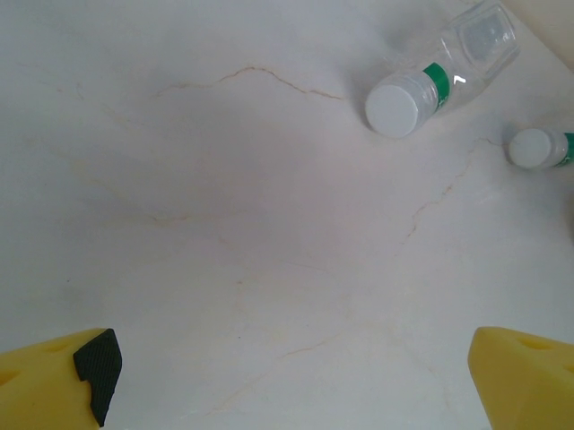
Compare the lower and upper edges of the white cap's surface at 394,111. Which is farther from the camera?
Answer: The lower edge
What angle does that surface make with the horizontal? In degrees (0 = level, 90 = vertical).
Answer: 88 deg
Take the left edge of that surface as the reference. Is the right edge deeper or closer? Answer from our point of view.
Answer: Closer
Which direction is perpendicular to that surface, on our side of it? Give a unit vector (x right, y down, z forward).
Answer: (-0.59, 0.59, -0.56)
